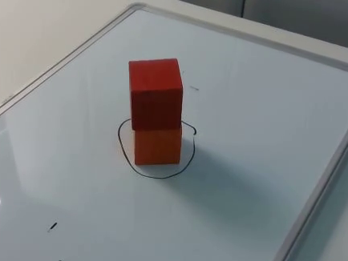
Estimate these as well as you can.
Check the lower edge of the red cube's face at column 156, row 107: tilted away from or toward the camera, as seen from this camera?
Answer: Away
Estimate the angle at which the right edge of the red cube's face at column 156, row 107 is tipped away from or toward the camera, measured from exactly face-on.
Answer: Away by 2°
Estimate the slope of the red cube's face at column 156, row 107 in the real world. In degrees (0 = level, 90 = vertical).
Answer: 89°
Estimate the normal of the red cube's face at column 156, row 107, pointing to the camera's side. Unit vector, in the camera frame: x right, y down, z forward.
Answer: [0.05, 0.63, -0.77]
